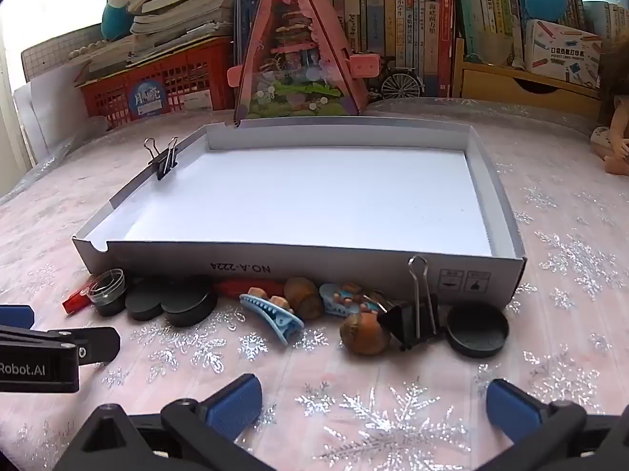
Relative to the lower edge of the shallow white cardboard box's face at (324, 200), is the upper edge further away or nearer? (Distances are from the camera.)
Further away
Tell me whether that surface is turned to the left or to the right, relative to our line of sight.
Left
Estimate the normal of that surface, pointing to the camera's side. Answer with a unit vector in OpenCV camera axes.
(-0.10, -0.81, -0.58)
